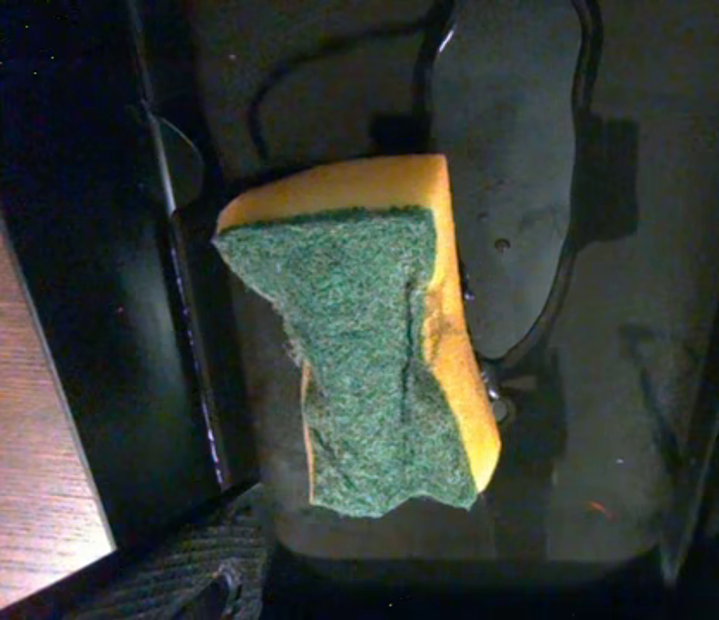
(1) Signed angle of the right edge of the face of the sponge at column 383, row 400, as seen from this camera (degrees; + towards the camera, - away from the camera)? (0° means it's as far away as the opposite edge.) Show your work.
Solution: Normal (right, down, forward): [-0.23, 0.41, -0.88]
Result: 13
